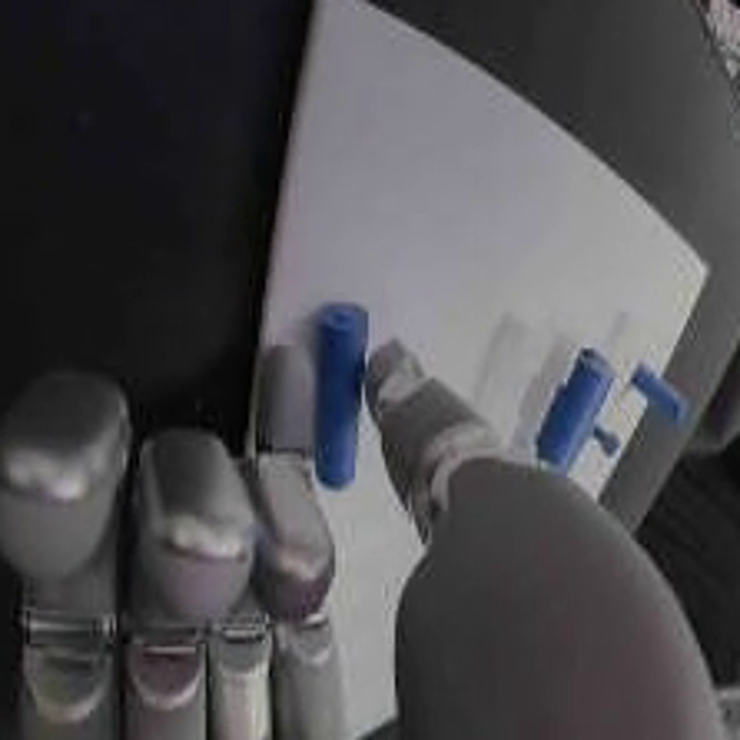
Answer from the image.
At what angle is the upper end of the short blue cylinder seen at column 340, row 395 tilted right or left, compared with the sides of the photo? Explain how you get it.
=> Ends: upper column 343, row 303; lower column 337, row 486
Result: Right by 2 degrees
